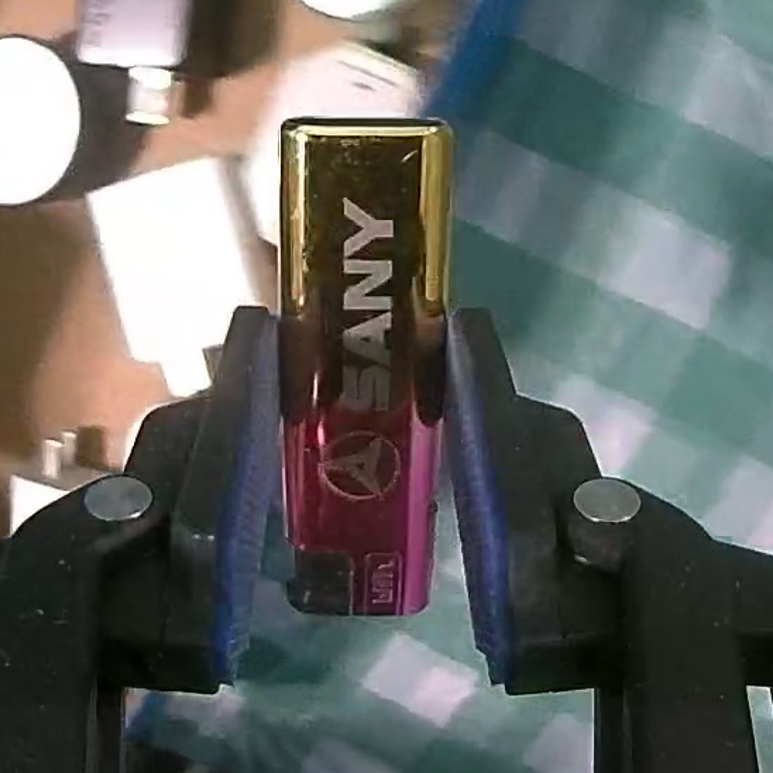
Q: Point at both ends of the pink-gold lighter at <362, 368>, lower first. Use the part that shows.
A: <352, 615> and <372, 118>
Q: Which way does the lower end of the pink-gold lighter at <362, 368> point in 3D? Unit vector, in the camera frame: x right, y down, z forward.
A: x=-0.04, y=0.93, z=0.37
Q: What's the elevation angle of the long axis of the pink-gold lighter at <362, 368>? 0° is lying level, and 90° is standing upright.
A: 7°
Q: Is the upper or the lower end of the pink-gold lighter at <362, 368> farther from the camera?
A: lower
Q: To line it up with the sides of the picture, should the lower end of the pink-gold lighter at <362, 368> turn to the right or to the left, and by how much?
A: turn it 2° right
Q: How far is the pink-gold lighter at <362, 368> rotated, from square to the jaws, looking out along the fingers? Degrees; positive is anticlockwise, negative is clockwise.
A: -2
